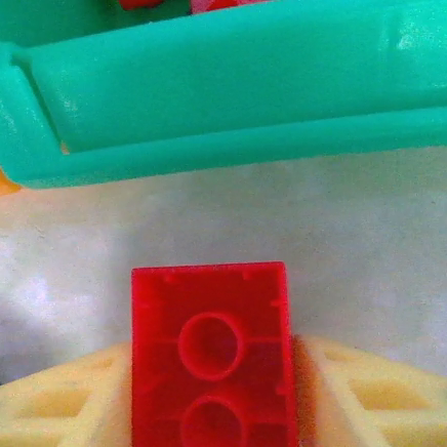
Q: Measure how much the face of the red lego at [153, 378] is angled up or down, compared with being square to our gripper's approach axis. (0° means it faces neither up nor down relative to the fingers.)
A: Up by 37 deg.
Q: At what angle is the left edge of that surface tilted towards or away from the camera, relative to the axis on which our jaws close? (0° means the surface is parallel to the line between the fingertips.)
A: Away by 11 deg.
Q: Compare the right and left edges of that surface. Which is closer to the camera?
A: Right.
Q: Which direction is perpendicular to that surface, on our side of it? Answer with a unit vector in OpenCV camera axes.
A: (-0.17, -0.15, -0.97)
